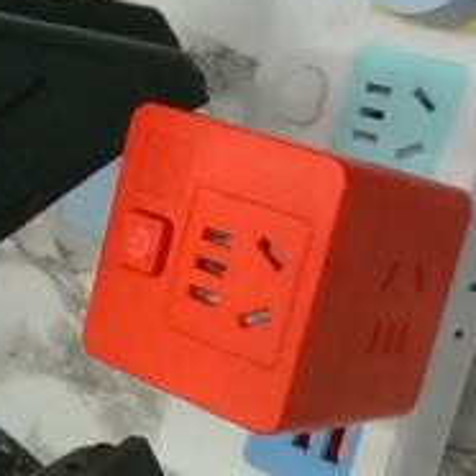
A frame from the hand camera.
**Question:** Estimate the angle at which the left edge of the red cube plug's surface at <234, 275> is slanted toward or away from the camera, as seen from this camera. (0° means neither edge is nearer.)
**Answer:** 37° away from the camera

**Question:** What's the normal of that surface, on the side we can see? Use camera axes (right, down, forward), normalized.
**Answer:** (-0.60, -0.08, -0.80)

